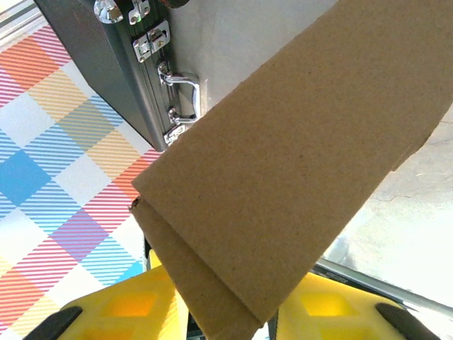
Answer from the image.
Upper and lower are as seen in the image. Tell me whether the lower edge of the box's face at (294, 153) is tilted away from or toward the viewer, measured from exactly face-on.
toward the viewer
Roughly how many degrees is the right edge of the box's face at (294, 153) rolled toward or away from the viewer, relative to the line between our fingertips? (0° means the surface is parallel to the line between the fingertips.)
away from the viewer by 4°
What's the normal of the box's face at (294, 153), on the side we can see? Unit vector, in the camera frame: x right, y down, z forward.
x=0.06, y=-0.27, z=-0.96
